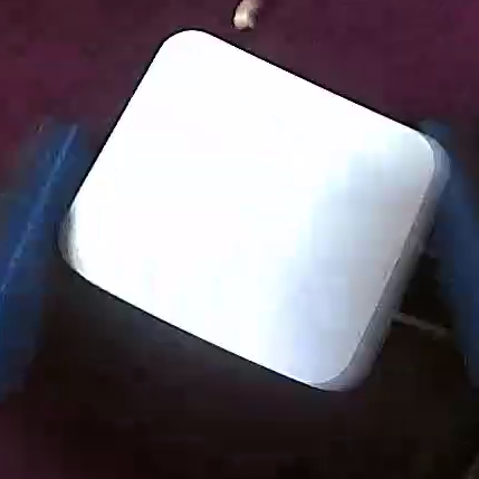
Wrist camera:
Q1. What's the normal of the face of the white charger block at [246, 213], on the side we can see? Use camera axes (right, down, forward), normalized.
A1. [0.01, -0.04, -1.00]

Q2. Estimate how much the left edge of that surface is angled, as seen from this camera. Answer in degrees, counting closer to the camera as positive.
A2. 1

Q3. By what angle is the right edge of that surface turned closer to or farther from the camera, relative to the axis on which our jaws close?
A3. 0 degrees

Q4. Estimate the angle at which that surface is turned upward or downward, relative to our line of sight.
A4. 4 degrees upward

